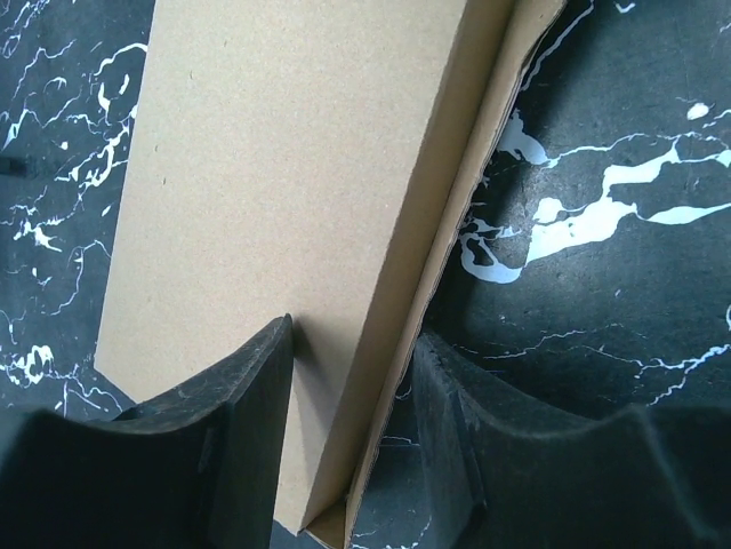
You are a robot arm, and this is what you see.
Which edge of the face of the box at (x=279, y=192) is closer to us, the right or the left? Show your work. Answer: Normal (right, down, forward): x=-0.51, y=0.06, z=-0.86
Result: The right edge.
